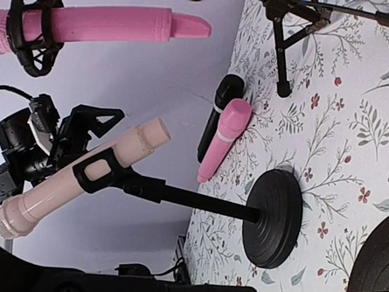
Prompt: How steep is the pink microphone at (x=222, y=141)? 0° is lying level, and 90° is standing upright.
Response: 3 degrees

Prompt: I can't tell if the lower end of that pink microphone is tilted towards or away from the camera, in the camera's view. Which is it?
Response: Away from the camera

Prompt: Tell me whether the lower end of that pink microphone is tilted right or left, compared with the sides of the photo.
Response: Left

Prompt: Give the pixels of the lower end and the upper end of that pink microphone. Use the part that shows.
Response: (x=200, y=182) and (x=244, y=100)

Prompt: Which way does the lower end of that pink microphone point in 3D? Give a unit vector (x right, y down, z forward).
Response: (-0.23, 0.57, 0.79)

